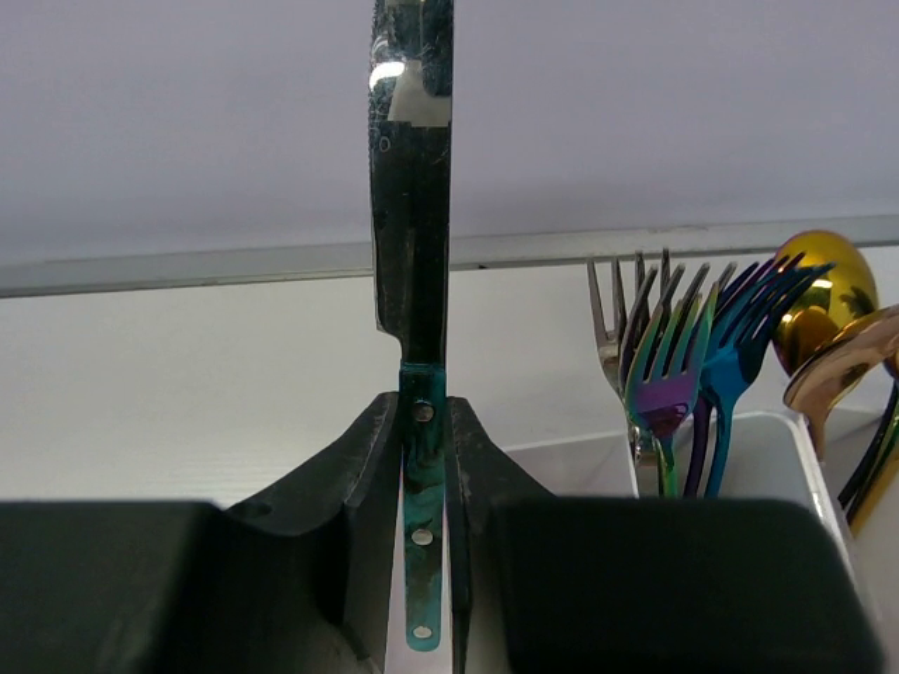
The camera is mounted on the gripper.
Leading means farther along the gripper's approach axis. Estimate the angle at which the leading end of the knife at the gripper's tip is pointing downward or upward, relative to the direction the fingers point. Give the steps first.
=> Ends: upper (407, 0); lower (427, 650)
Axis, lower to upper (right, down, forward): [0.00, -0.92, -0.40]
Fingers: [0.00, -0.76, 0.65]
Result: 64° up
